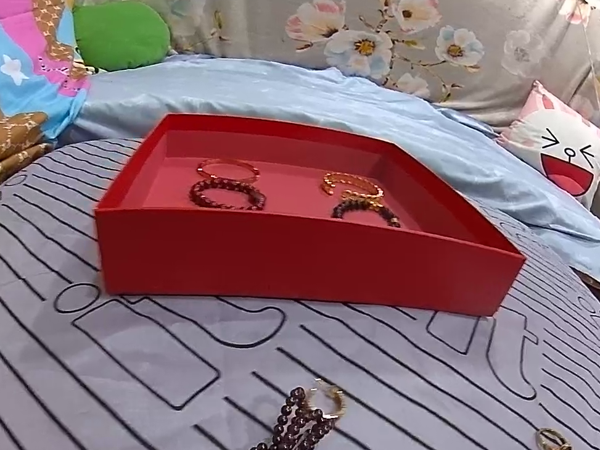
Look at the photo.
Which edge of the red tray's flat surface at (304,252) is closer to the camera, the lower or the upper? the upper edge
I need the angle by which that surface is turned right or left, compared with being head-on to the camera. 11° right
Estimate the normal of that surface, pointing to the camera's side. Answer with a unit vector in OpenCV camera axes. x=0.16, y=0.49, z=-0.86
